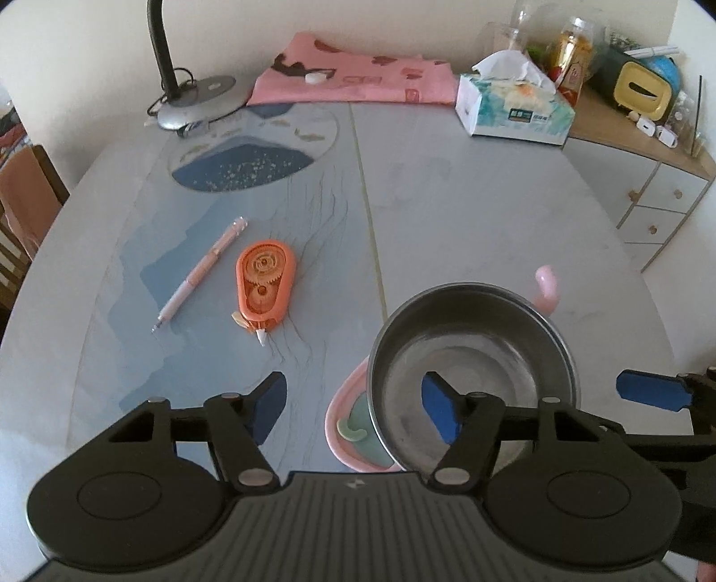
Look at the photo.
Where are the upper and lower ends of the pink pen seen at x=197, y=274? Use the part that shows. x=244, y=218 and x=153, y=332
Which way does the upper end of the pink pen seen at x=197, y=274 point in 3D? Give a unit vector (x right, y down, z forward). [0.45, -0.76, 0.47]
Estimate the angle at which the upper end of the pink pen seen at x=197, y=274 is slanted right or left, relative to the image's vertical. right by 39°
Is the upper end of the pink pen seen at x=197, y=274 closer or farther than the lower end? farther
